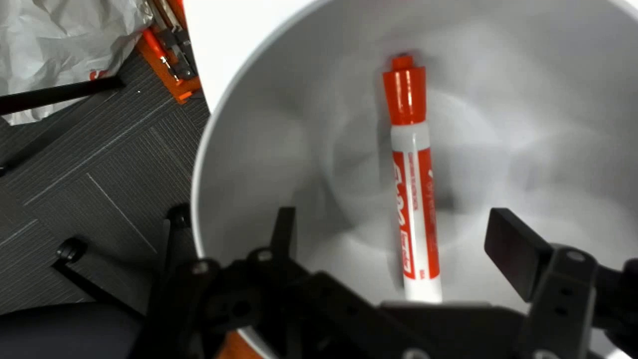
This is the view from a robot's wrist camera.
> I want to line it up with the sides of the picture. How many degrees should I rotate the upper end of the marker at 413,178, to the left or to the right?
Turn it 5 degrees right.
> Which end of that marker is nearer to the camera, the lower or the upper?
Upper.
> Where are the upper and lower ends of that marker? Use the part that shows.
402,56 and 424,302
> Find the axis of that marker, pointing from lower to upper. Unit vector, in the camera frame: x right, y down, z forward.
(-0.18, -0.91, -0.37)
